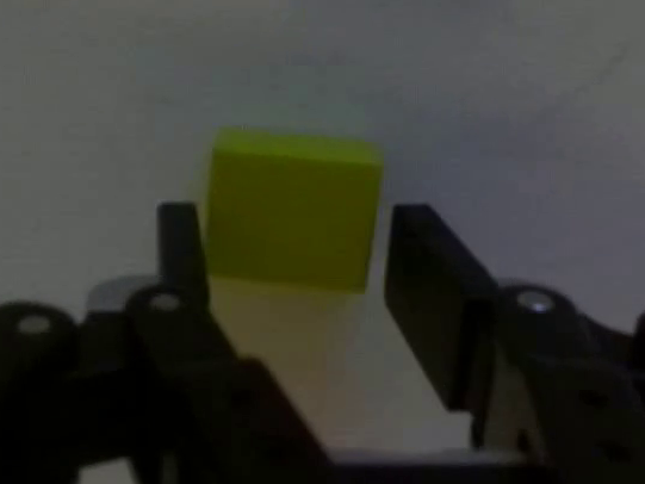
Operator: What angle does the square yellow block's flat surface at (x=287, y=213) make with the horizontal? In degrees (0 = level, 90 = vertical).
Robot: 2°
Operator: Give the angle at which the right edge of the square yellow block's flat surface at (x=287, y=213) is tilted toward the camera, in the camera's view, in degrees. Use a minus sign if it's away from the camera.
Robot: -1
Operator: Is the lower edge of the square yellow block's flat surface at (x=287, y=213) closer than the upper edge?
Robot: no
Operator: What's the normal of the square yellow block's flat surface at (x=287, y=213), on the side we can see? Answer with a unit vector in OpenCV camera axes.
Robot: (0.06, 0.40, -0.92)
